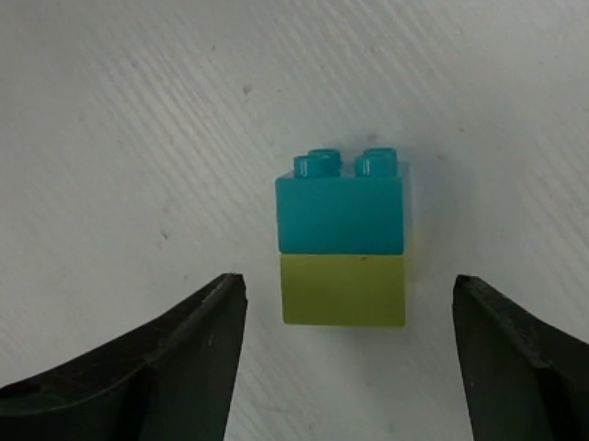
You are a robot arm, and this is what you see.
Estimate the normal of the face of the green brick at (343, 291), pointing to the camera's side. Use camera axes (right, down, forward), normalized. [-0.26, 0.23, -0.94]
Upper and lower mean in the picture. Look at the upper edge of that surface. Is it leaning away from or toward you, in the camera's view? toward me
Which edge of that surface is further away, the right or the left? the left edge
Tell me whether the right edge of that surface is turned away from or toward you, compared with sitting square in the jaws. toward me
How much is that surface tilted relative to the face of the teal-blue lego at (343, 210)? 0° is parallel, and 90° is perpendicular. 4°
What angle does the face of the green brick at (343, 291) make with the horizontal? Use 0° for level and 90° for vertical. 1°
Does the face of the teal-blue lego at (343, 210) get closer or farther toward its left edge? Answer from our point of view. farther
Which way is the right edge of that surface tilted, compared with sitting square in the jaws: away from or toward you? toward me
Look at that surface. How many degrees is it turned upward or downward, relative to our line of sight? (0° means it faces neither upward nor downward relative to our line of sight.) 9° downward
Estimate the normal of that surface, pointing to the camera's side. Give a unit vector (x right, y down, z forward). [-0.25, 0.16, -0.95]
